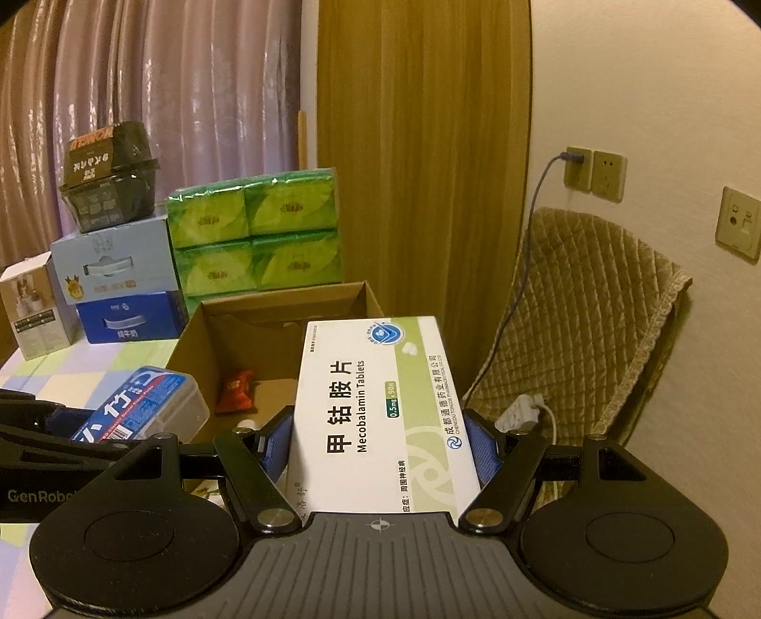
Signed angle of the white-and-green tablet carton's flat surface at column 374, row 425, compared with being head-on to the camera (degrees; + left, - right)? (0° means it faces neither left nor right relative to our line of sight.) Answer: 2
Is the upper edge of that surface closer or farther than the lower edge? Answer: Farther.
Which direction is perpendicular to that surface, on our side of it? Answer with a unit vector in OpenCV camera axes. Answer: x=-0.02, y=-0.81, z=-0.58
